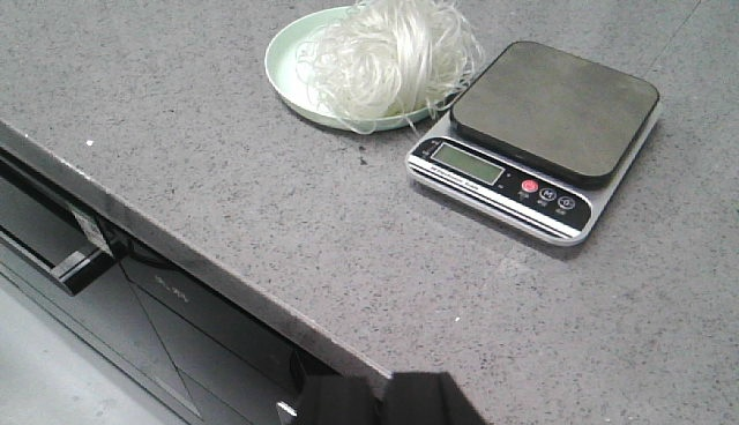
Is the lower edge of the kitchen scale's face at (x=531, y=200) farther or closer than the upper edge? closer
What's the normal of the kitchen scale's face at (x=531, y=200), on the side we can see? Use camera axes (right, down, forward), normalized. x=-0.04, y=-0.61, z=-0.79
